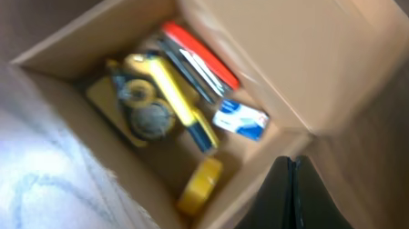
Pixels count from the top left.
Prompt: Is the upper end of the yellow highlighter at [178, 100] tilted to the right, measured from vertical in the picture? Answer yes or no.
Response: no

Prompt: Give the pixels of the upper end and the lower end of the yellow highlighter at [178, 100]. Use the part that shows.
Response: [143, 49] and [213, 150]

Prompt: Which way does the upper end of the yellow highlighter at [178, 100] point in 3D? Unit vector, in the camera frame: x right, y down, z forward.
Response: (-0.56, -0.83, -0.02)

